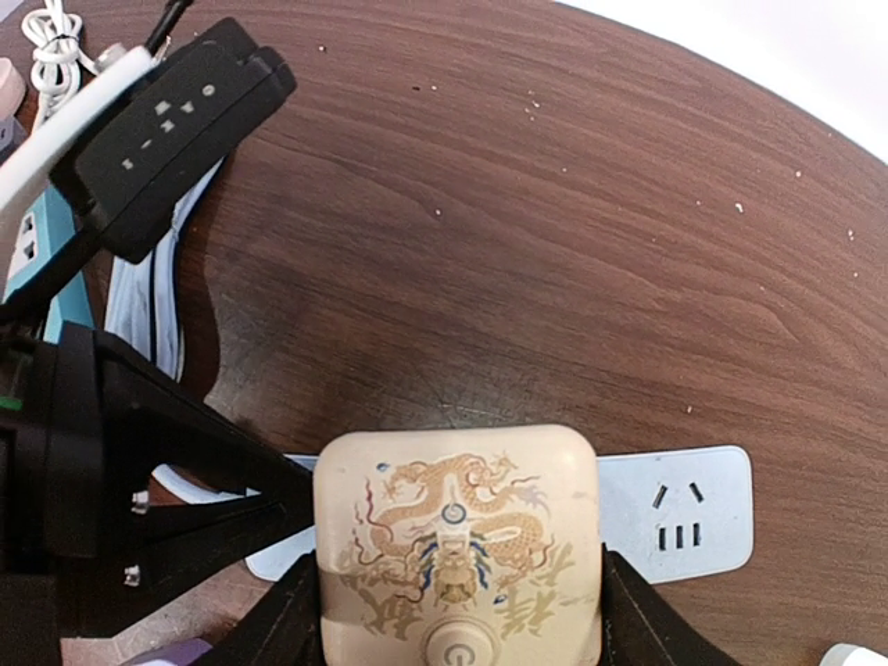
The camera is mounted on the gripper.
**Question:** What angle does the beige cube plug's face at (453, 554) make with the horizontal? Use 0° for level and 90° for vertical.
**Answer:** 9 degrees

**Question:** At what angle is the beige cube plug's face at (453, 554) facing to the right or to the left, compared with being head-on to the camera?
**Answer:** 2 degrees to the left

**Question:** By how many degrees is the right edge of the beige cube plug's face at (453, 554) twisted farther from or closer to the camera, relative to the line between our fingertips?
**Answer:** 2 degrees closer to the camera

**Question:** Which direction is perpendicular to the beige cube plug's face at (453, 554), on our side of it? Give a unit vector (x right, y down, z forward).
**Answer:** x=-0.06, y=-0.27, z=-0.96

